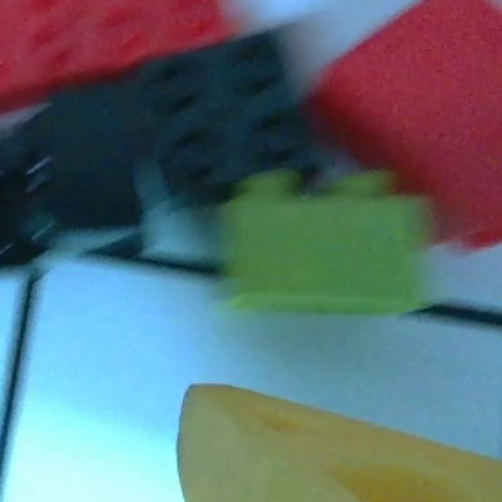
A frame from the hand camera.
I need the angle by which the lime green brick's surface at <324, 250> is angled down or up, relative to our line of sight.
7 deg up.

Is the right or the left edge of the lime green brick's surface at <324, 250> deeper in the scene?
The right edge.

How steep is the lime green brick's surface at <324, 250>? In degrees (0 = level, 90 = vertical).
0 deg.

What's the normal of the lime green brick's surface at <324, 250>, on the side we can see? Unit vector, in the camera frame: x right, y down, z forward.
(0.10, -0.12, -0.99)

